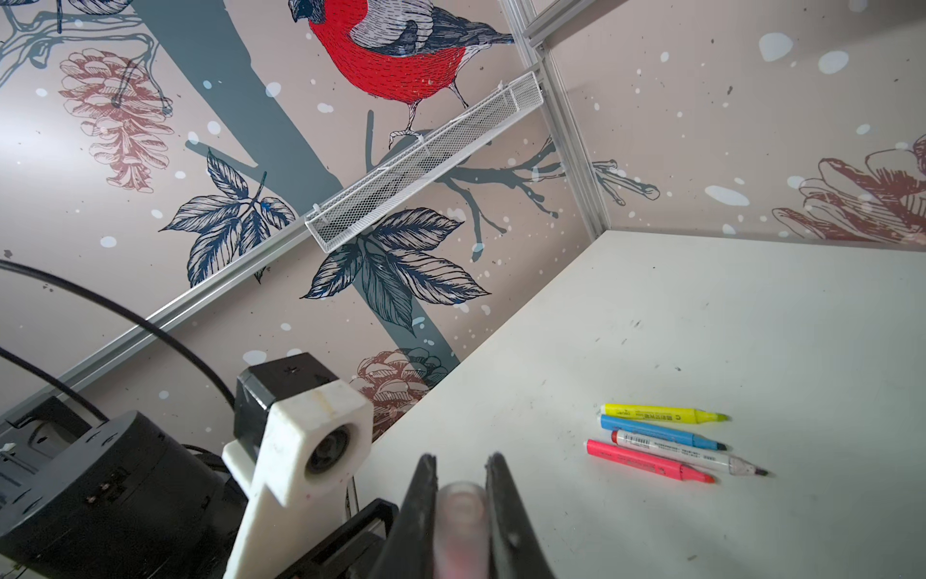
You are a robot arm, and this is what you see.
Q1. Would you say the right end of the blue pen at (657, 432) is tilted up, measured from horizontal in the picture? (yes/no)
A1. No

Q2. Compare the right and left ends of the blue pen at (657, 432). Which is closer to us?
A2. The right end

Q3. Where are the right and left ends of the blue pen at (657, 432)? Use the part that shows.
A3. (726, 447) and (599, 419)

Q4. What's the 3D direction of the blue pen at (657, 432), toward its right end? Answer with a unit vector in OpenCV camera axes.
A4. x=0.70, y=-0.05, z=-0.71

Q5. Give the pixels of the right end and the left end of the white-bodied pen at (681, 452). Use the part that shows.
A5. (768, 473) and (611, 435)

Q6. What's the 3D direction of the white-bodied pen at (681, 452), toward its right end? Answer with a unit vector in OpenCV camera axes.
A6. x=0.73, y=-0.05, z=-0.68

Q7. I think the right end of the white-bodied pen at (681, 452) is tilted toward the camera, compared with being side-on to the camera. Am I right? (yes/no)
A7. Yes

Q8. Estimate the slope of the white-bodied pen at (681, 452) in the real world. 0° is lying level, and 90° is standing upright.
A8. 3 degrees

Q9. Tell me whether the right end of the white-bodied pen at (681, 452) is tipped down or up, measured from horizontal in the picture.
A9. Down

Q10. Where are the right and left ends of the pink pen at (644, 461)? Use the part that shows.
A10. (714, 480) and (585, 445)

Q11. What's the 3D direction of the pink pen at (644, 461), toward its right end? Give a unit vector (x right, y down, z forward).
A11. x=0.72, y=-0.07, z=-0.69

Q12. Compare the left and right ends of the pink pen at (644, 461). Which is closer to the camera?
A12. The right end

